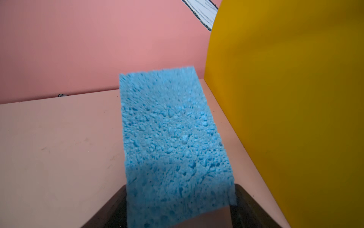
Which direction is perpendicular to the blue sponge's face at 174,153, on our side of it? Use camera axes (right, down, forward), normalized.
x=0.08, y=-0.55, z=-0.83

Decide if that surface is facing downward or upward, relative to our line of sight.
up

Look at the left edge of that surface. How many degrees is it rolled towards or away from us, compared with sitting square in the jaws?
4° towards

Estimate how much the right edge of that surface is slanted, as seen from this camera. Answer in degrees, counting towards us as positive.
-2

